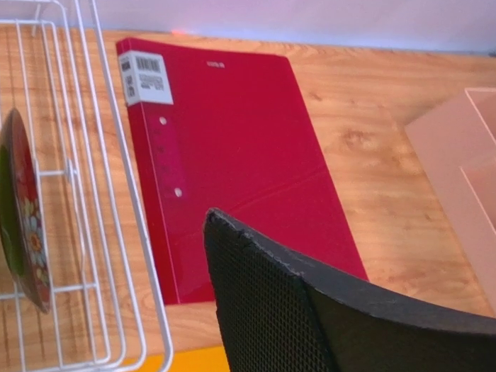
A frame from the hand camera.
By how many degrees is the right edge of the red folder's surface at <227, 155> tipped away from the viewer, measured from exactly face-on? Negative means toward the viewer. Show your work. Normal (right, down, forward): (0.55, -0.38, -0.74)
Result: 35
